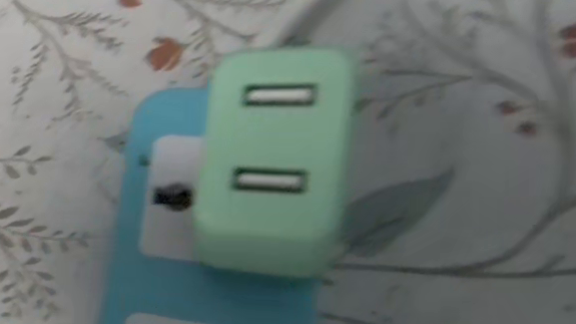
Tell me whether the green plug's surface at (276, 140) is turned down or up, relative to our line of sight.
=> Up.
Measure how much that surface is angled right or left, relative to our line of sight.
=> Right by 1 degree.
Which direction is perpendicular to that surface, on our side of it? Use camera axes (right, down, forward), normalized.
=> [0.03, -0.31, -0.95]
